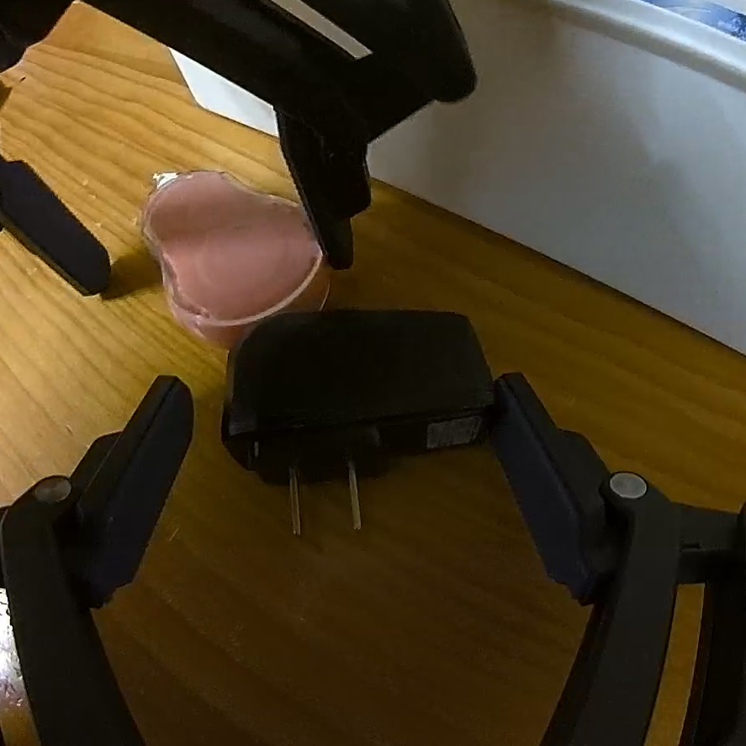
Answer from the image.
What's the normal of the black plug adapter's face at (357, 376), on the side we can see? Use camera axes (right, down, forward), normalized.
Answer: x=0.05, y=-0.55, z=-0.83
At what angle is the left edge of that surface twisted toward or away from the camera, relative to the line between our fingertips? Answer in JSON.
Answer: {"direction": "none", "degrees": 0}
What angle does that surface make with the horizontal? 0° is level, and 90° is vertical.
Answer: 10 degrees
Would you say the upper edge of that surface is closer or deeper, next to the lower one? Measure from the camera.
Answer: deeper
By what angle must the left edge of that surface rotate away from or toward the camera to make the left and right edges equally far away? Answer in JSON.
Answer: {"turn": "away", "degrees": 2}
